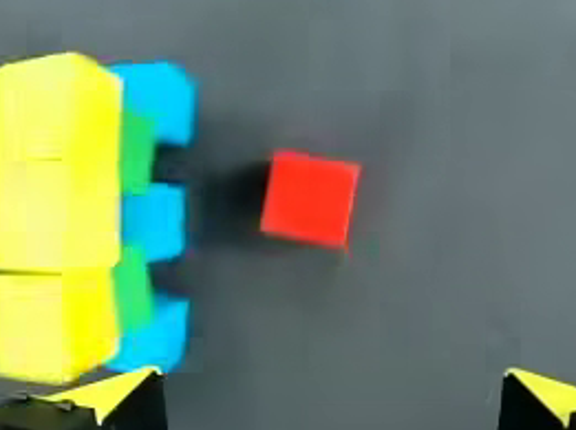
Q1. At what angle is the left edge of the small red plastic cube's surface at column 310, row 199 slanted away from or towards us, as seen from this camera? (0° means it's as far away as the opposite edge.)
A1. Away from us by 5 deg.

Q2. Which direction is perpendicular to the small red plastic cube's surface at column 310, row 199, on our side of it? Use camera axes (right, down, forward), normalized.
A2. [-0.13, 0.02, -0.99]

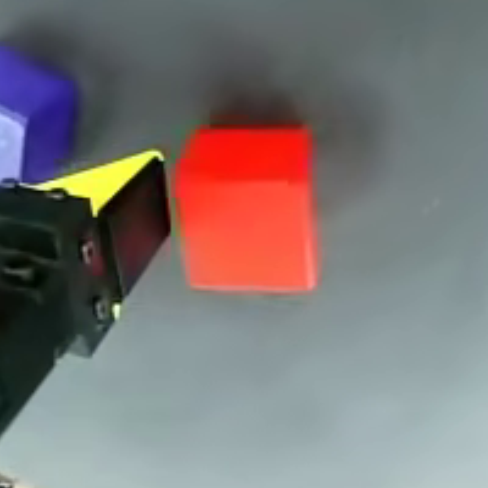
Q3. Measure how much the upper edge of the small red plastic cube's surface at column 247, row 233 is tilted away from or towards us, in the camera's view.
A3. Towards us by 33 deg.

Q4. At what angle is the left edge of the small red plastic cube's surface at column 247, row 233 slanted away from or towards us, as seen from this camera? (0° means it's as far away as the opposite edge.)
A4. Away from us by 4 deg.

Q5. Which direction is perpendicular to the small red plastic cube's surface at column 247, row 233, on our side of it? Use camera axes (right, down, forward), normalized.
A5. [-0.06, 0.57, -0.82]

